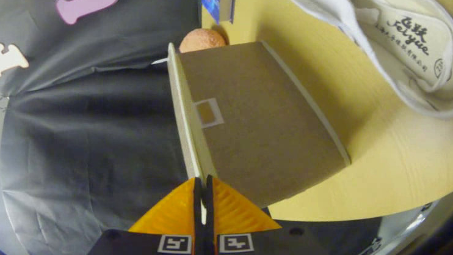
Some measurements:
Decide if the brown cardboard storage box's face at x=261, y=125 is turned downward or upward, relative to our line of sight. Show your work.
Normal (right, down, forward): [0.09, -0.47, -0.88]
Result: Upward
